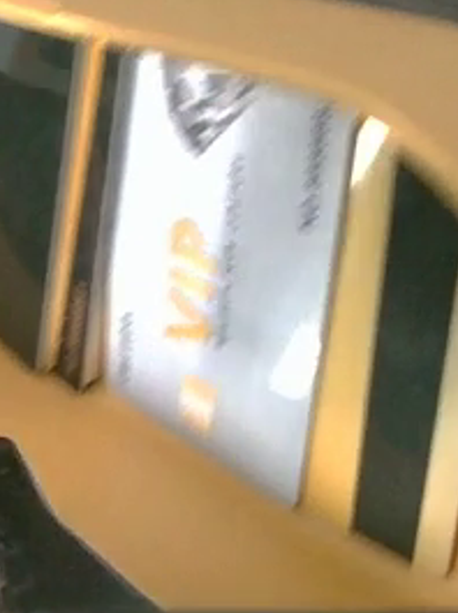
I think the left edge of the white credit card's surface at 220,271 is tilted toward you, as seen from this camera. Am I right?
nope

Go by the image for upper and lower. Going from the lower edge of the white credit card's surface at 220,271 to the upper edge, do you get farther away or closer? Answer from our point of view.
closer

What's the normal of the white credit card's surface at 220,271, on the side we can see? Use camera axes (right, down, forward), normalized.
[-0.64, 0.33, -0.69]

